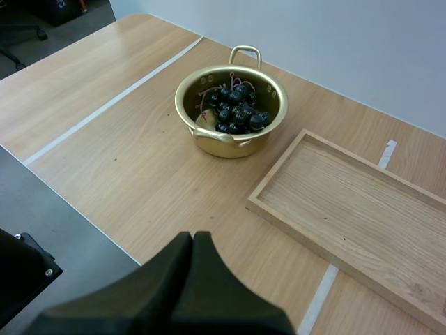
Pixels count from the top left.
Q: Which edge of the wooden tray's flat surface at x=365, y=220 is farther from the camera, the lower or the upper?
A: upper
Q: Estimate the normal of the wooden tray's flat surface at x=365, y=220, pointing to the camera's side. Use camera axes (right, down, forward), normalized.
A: x=0.00, y=-0.58, z=-0.82
